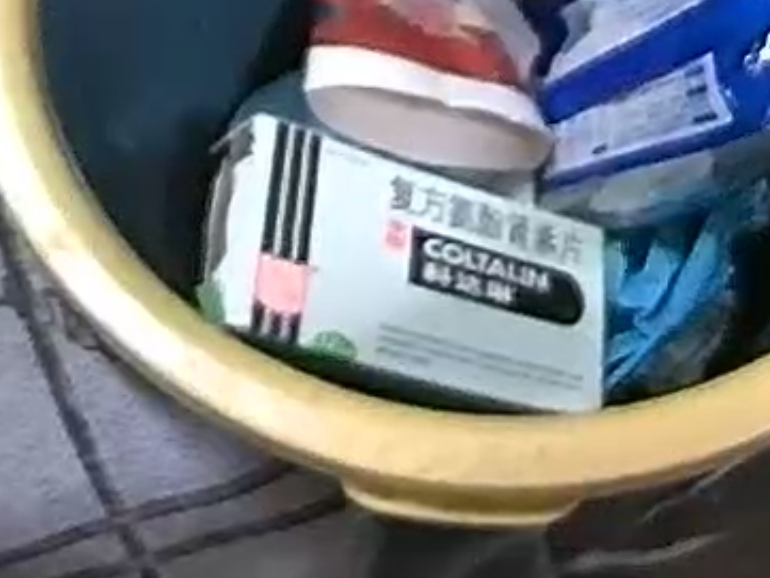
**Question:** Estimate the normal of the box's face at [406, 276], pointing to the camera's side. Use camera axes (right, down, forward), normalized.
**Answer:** [0.50, -0.32, -0.80]

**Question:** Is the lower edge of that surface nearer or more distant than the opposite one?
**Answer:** Nearer.

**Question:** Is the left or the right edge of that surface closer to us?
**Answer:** The left edge.

